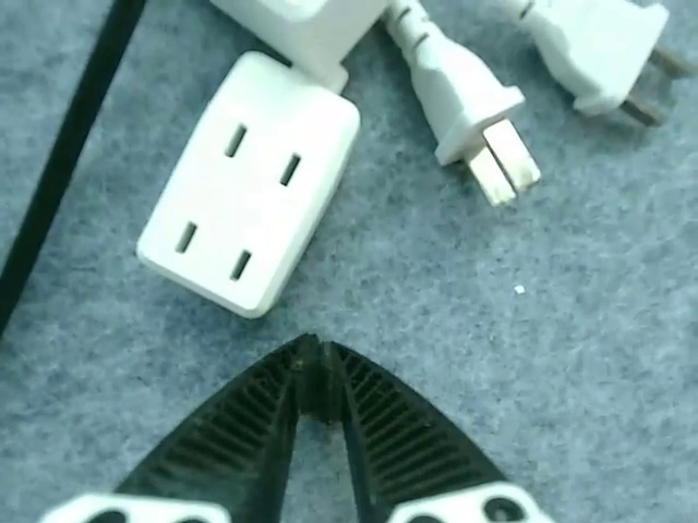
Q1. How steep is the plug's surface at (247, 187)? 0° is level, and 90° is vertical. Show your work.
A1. Normal (right, down, forward): [0.00, 0.01, -1.00]
Up: [0.01, 0.06, -1.00]
Result: 3 deg.

